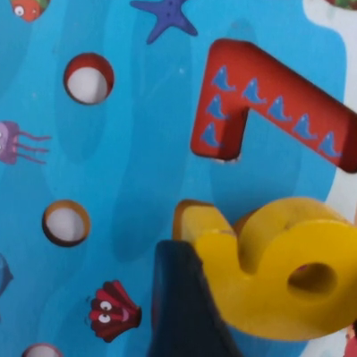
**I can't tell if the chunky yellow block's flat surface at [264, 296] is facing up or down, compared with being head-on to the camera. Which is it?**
Down.

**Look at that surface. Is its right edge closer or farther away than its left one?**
Farther away.

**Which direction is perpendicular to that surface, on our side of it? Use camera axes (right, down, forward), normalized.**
[0.17, 0.33, -0.93]

